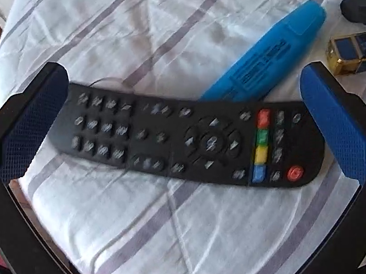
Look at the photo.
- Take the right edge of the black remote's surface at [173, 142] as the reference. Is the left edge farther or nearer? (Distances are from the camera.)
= farther
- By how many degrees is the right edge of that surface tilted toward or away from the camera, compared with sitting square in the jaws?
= 13° toward
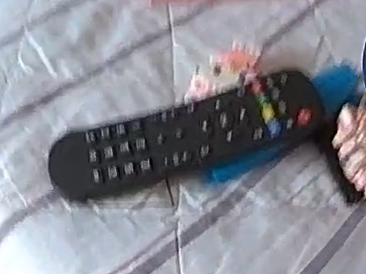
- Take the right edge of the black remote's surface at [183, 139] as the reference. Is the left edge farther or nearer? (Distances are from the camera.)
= farther
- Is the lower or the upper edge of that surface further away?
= upper
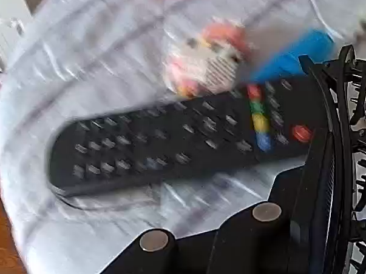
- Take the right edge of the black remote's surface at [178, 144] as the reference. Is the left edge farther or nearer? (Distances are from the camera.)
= farther
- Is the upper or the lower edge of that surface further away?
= upper
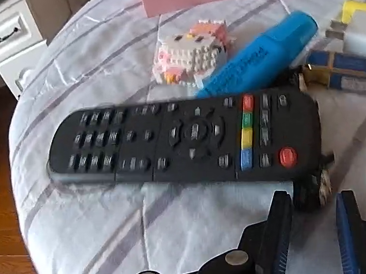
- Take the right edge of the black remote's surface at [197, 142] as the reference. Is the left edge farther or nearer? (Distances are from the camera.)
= farther
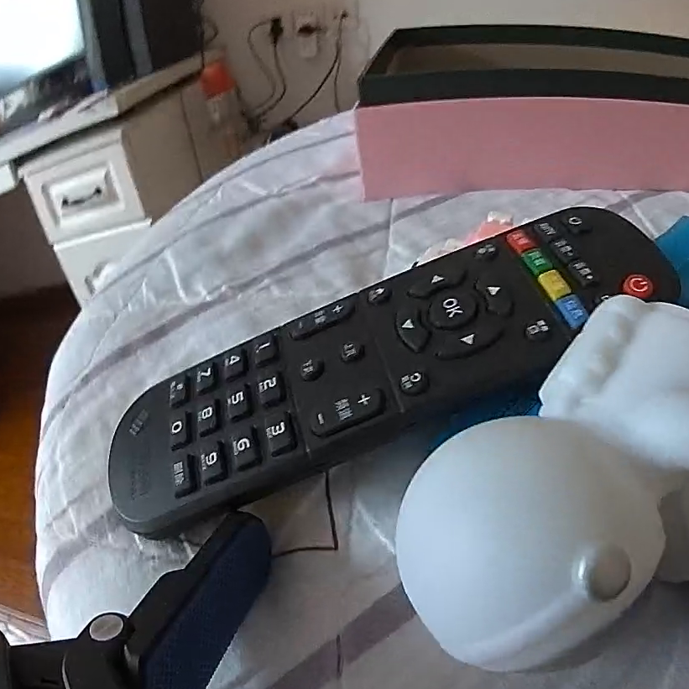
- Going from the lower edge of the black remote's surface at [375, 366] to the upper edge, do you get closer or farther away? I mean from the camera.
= farther away
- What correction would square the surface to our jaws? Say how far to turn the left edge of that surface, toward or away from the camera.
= turn it 8° toward the camera
